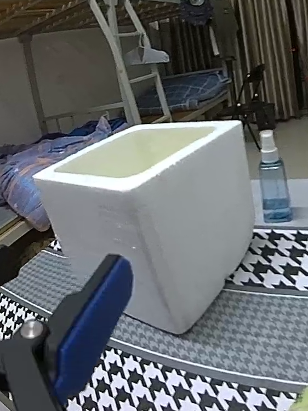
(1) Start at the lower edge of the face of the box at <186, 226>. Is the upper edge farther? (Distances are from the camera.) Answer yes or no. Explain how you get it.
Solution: Normal (right, down, forward): (0.72, 0.11, -0.68)
Result: no
